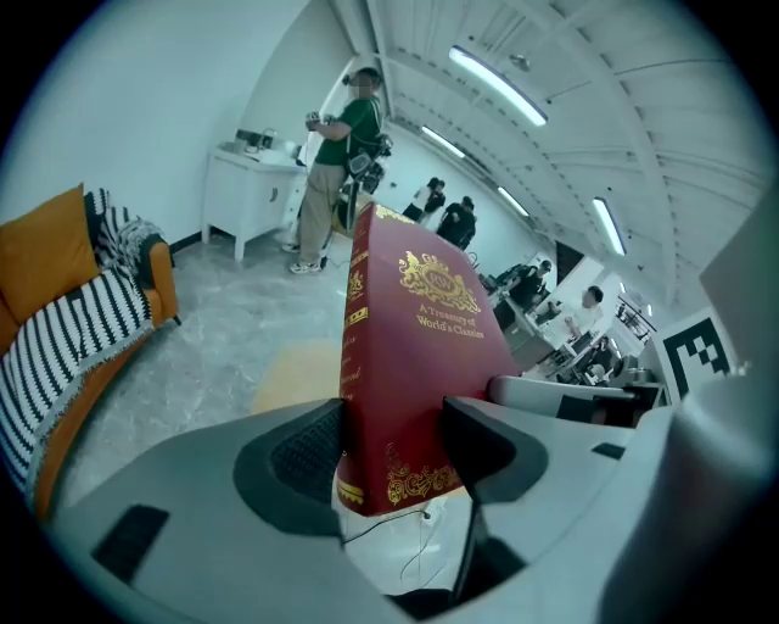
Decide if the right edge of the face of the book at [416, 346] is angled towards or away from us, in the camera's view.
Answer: away from us
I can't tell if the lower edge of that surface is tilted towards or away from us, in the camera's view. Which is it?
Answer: towards us
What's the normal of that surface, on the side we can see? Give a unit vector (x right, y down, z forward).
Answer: [0.51, -0.44, -0.74]
